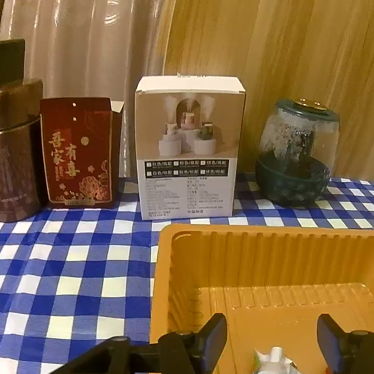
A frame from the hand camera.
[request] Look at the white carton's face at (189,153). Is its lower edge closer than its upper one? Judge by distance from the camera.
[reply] Nope.
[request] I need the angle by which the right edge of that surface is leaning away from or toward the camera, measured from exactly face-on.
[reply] Away from the camera by 2°.
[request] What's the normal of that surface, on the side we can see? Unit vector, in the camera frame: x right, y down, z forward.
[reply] [0.03, 0.47, -0.88]
